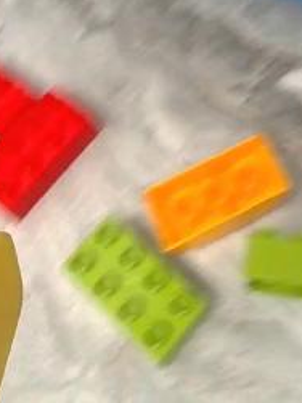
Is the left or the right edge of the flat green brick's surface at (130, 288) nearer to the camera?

right

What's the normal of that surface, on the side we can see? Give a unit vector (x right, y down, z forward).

[-0.22, -0.31, -0.93]

